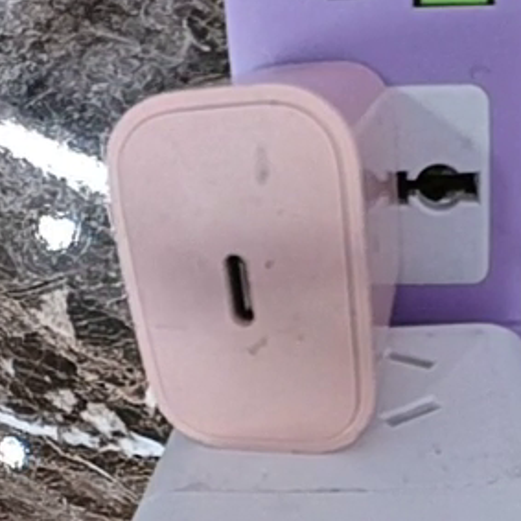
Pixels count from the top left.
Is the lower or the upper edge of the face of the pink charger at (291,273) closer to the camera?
Upper

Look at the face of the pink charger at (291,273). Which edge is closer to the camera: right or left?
Right

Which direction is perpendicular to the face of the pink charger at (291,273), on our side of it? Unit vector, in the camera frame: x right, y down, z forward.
[-0.25, 0.35, -0.90]

